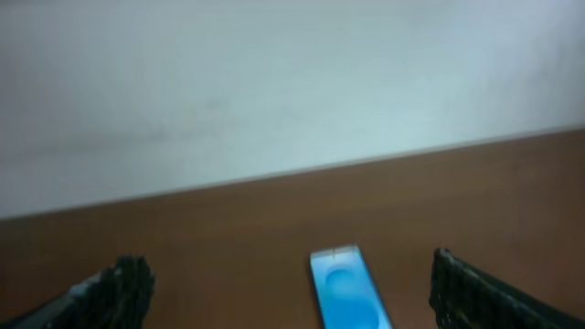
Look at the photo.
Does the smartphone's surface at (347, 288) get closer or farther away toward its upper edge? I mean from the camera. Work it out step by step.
Normal (right, down, forward): [-0.13, -0.83, -0.55]
Result: Farther away.
